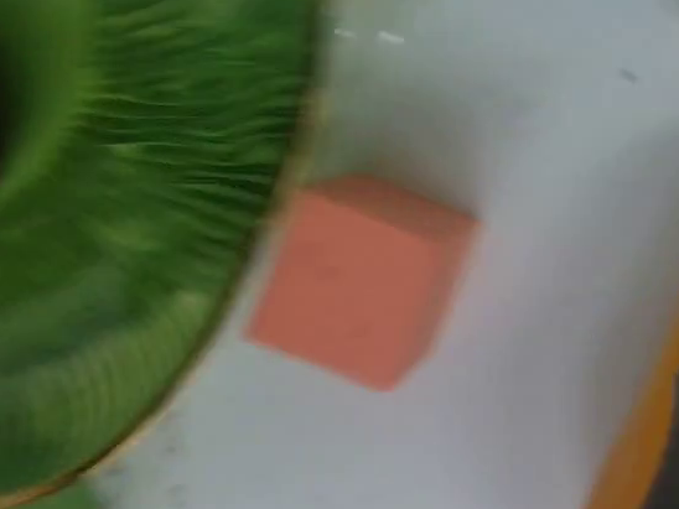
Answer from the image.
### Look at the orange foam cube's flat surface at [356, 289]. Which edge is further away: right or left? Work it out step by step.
Normal (right, down, forward): x=-0.36, y=0.11, z=-0.92
Result: Left.

